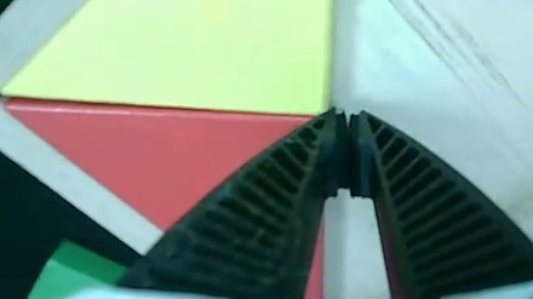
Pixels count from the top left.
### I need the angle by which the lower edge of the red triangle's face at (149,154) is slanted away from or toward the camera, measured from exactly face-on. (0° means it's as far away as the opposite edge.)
36 degrees away

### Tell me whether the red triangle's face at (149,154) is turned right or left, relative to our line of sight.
left

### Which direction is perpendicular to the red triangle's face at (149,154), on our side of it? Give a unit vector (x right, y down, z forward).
[-0.15, 0.56, -0.82]

